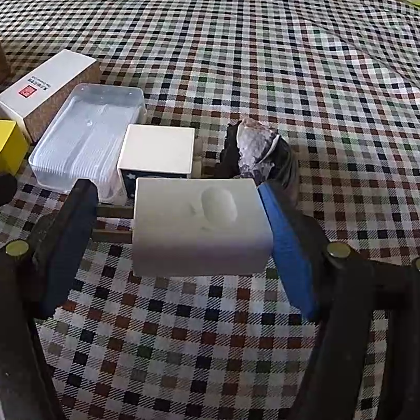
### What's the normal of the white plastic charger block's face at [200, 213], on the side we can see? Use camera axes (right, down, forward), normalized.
x=0.15, y=-0.68, z=-0.72

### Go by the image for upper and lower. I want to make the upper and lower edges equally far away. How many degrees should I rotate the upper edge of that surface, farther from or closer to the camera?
turn it closer to the camera by 43°

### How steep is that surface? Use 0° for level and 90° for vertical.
16°

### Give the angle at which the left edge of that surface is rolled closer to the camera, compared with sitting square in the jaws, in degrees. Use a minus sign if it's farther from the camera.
5

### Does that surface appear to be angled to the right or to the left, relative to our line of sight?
right

